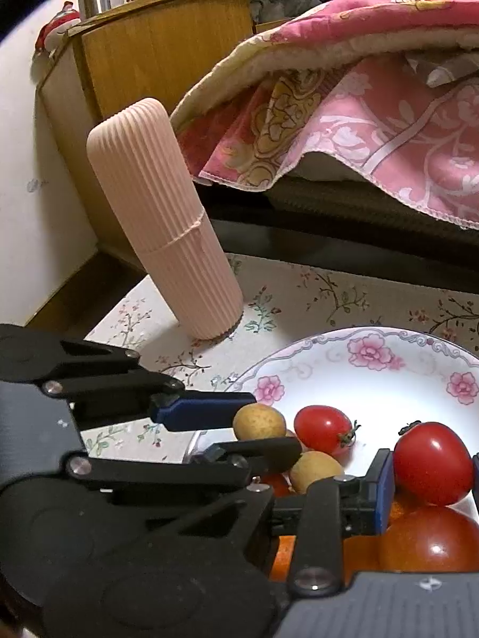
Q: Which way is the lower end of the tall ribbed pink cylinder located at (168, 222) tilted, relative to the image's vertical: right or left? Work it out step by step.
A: Ends: lower (222, 334); upper (126, 107)
Result: right
